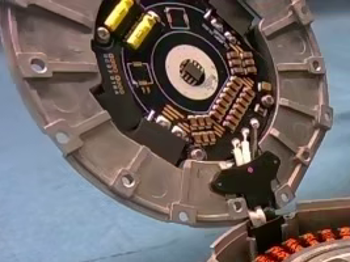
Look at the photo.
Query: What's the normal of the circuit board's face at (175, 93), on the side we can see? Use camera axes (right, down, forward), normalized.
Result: x=0.33, y=-0.23, z=-0.91
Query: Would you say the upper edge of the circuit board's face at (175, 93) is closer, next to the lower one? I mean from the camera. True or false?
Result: False.
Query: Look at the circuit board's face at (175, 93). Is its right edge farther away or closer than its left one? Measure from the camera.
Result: Farther away.
